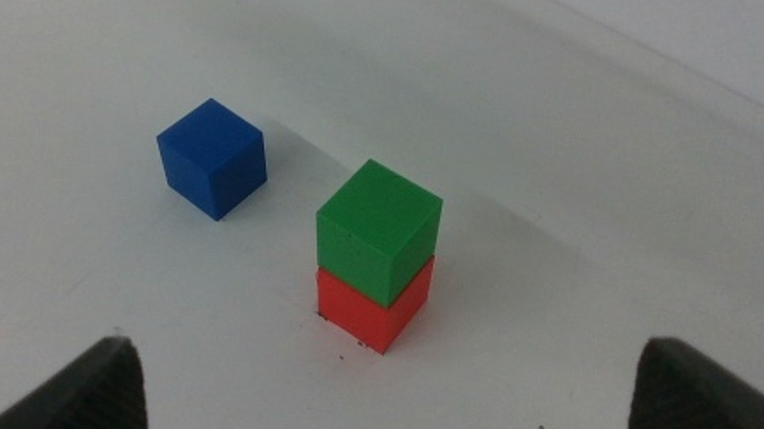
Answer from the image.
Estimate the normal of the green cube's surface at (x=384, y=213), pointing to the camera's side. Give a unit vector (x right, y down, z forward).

x=0.05, y=-0.57, z=-0.82

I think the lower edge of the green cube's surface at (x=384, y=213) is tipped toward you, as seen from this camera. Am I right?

yes

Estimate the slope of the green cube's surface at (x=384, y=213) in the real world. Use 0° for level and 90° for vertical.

4°

